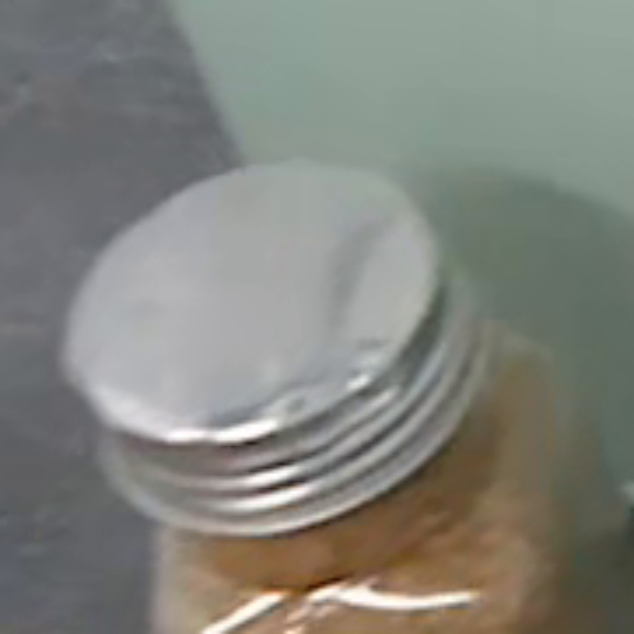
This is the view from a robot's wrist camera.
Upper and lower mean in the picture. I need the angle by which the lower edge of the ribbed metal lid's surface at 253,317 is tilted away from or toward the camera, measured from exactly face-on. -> toward by 46°
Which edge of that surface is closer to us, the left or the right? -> right
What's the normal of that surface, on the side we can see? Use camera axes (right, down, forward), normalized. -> x=-0.34, y=-0.67, z=-0.66
